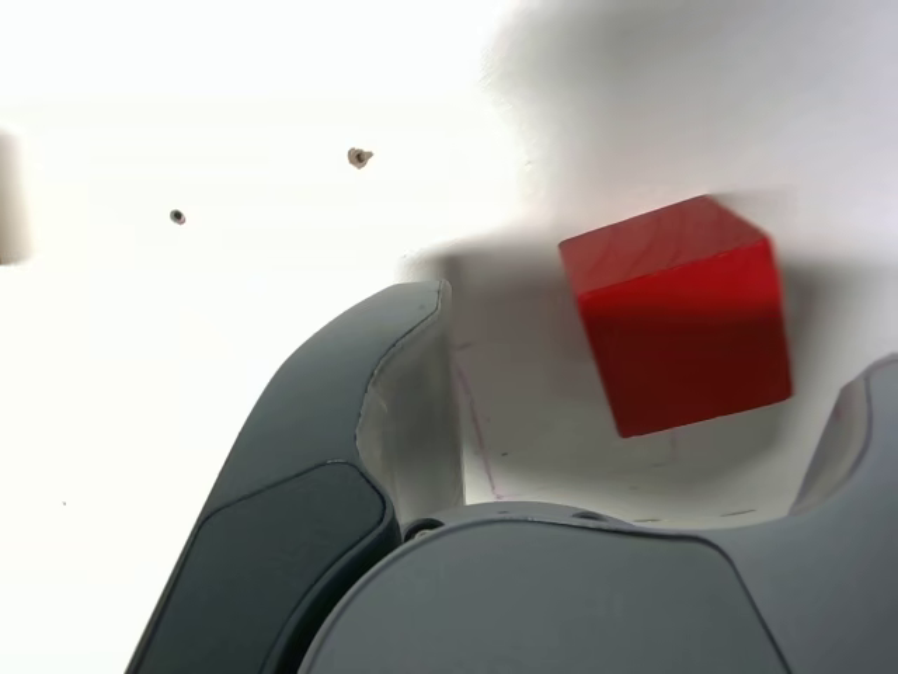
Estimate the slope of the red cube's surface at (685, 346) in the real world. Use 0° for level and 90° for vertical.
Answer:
2°
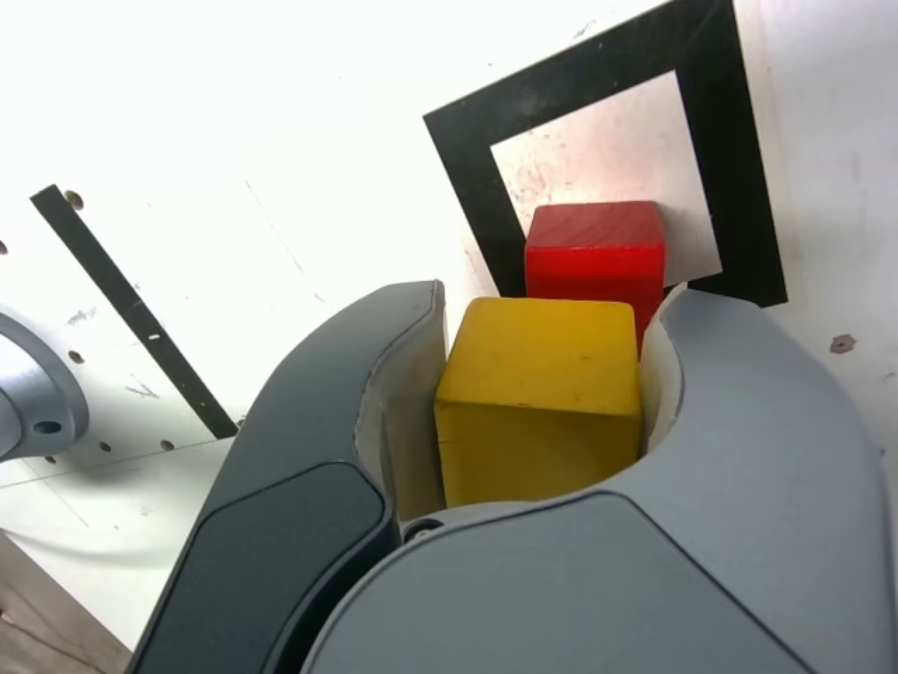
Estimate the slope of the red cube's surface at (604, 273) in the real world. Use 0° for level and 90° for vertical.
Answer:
5°
